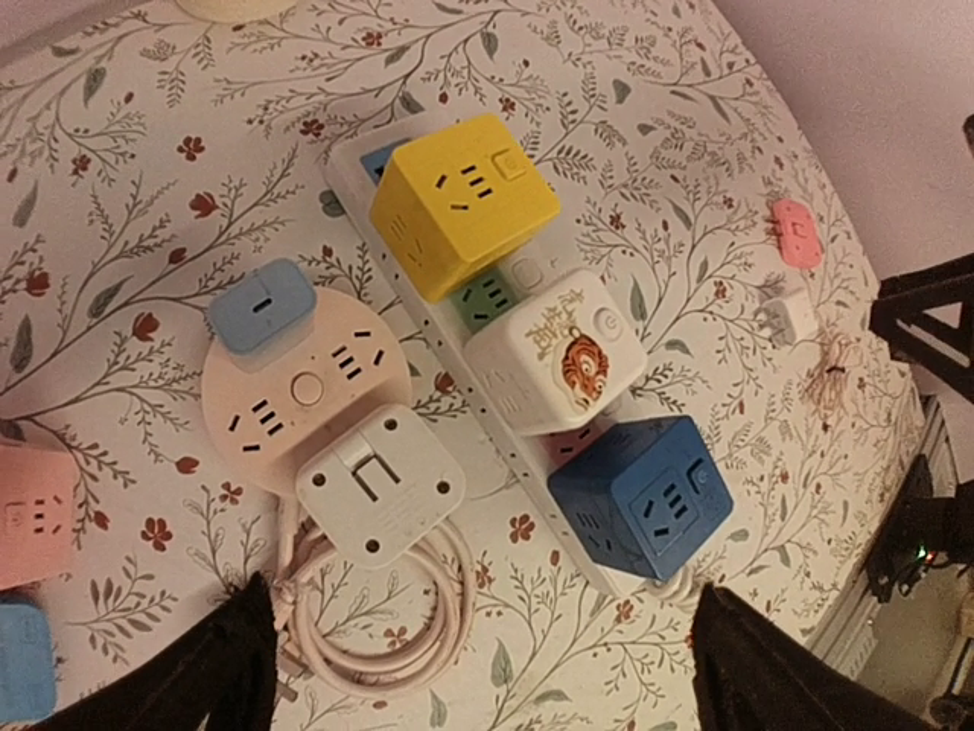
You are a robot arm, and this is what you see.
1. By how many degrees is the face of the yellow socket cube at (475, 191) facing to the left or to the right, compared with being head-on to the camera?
Right by 22°
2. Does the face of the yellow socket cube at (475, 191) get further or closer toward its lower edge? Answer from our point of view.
Closer
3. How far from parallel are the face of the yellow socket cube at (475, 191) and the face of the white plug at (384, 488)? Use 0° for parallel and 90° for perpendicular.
12°
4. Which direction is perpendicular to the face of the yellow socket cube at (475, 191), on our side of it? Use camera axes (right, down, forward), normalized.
x=0.35, y=-0.17, z=-0.92
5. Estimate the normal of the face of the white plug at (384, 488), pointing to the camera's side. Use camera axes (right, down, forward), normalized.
x=0.24, y=-0.35, z=-0.91
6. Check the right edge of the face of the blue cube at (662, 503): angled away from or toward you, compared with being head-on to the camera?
Away
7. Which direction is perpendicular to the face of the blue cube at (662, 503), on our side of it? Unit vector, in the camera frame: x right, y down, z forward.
x=0.34, y=-0.17, z=-0.93
